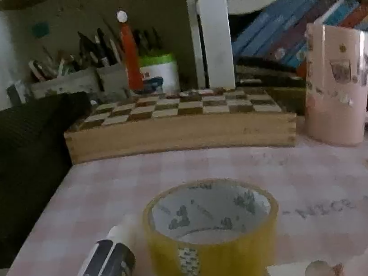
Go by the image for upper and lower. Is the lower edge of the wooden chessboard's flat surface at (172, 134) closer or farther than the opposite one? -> Farther
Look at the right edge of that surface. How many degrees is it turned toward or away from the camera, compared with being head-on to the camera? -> 4° toward the camera
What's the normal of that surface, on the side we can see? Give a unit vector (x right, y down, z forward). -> x=-0.04, y=0.21, z=-0.98
